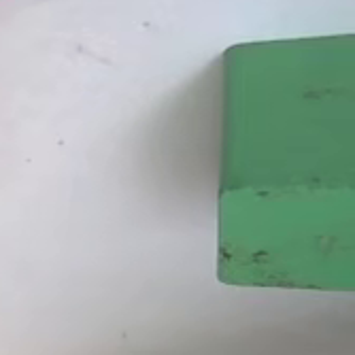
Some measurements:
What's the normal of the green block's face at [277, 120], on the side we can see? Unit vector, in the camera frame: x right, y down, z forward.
[-0.07, -0.57, -0.82]

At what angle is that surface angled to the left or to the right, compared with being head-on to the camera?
0°

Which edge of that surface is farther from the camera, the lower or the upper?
upper

